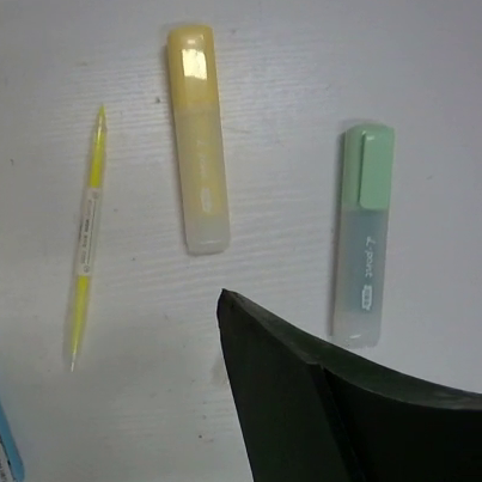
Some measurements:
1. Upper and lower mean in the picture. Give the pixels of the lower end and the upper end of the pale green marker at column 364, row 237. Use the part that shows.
column 357, row 348 and column 370, row 124
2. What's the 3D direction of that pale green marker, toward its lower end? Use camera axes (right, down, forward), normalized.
[-0.04, 1.00, 0.05]
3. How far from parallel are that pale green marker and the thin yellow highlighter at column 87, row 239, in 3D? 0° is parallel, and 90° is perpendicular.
6°
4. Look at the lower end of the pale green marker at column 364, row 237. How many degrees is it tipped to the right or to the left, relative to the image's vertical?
3° left
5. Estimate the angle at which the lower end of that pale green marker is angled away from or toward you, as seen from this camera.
2° away
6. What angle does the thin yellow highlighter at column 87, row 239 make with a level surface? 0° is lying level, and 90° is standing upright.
0°
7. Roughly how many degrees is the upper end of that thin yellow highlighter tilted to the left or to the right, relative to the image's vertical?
7° right
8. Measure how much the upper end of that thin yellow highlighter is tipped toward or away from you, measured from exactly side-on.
3° toward
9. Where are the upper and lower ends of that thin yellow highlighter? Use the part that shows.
column 104, row 107 and column 70, row 371
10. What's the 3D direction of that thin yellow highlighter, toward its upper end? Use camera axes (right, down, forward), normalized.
[0.14, -0.99, 0.00]
